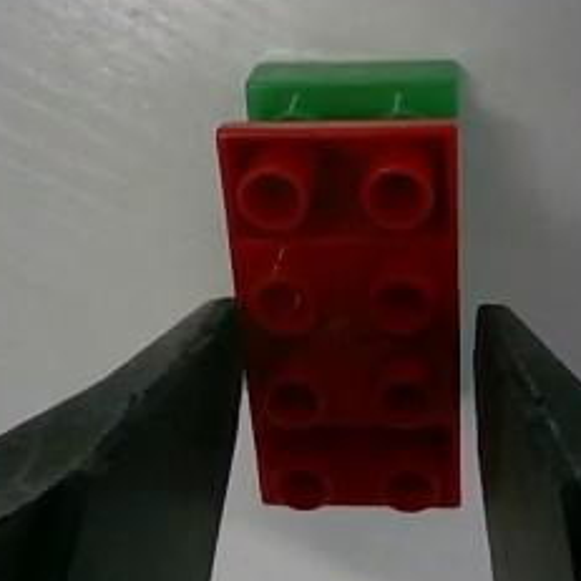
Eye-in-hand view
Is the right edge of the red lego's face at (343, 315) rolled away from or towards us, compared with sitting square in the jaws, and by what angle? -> 1 deg towards
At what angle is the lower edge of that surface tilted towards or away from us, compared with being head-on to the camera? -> 31 deg away
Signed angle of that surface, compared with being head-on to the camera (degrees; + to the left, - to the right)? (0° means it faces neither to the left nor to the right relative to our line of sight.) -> 5
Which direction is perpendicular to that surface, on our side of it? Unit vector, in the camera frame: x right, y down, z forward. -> x=-0.12, y=0.49, z=-0.86
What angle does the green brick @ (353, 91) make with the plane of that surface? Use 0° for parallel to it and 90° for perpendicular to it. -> 1 deg
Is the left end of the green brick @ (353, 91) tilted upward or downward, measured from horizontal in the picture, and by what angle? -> 3 deg down
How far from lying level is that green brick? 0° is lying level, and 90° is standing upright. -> 4 deg
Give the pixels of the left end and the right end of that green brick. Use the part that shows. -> (246, 96) and (459, 86)
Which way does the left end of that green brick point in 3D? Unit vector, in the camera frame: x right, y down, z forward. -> x=-0.99, y=0.04, z=0.13
